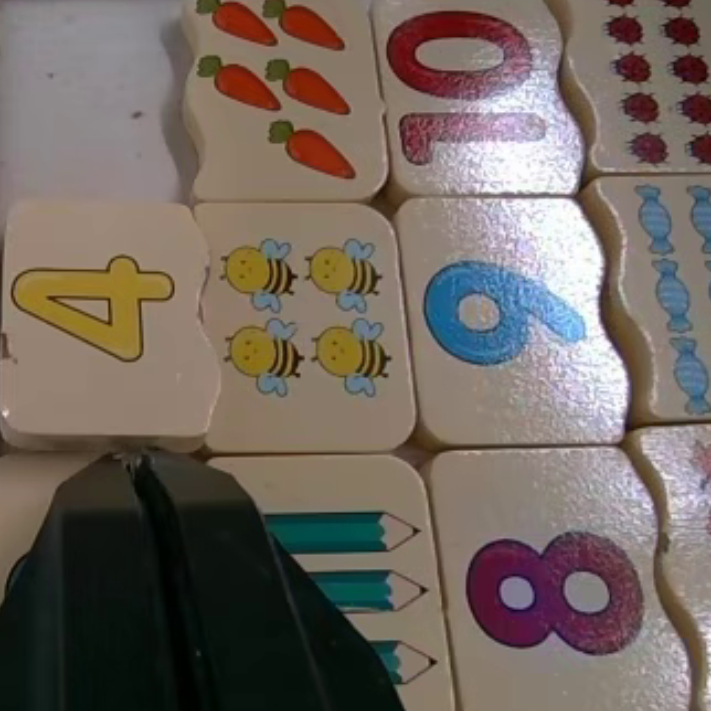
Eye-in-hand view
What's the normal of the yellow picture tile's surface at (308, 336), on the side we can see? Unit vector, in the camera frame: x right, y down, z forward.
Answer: [0.28, -0.35, -0.89]
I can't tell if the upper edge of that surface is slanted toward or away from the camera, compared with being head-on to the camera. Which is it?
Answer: away
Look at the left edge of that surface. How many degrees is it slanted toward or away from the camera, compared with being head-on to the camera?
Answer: 14° toward
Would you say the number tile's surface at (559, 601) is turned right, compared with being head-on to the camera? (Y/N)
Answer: Y
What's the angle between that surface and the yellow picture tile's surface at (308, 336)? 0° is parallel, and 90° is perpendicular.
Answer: 2°
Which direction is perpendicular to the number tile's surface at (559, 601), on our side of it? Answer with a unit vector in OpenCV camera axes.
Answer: [0.31, -0.33, -0.89]
